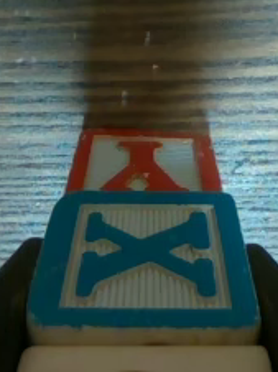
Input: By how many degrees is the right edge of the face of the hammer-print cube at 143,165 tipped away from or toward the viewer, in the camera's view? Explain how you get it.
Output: Normal (right, down, forward): (0.03, -0.85, -0.52)
Result: 4° away from the viewer
